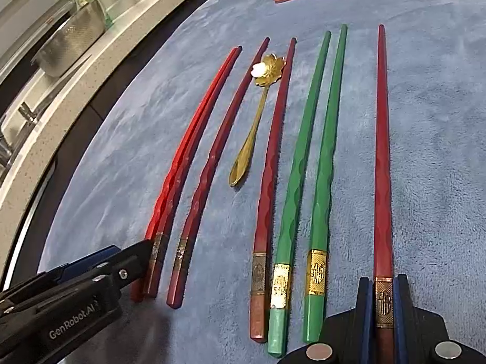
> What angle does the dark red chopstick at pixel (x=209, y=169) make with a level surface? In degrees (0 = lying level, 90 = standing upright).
0 degrees
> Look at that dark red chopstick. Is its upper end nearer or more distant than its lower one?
more distant
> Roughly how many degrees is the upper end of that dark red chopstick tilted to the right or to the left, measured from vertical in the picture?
to the right by 19 degrees
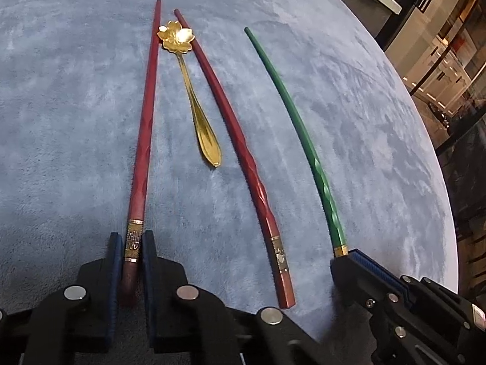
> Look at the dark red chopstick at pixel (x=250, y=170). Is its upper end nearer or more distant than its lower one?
more distant
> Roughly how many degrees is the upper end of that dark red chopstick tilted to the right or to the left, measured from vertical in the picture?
to the left by 20 degrees
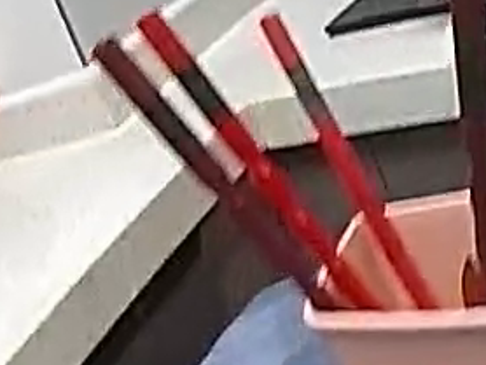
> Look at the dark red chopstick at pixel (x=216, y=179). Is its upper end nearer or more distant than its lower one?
nearer
